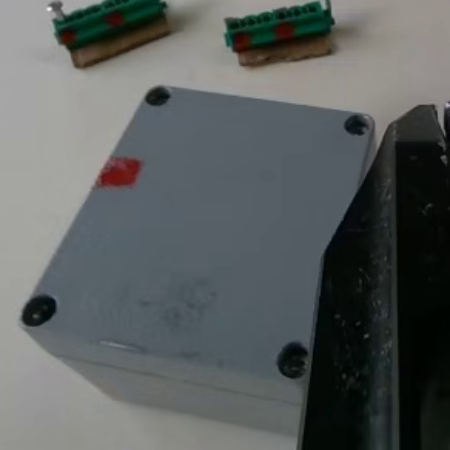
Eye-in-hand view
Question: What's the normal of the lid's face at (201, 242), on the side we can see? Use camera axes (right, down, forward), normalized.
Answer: [-0.22, -0.49, -0.84]

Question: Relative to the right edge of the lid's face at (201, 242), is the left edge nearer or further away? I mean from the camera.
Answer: Further away

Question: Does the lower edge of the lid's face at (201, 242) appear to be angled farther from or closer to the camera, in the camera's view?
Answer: Closer

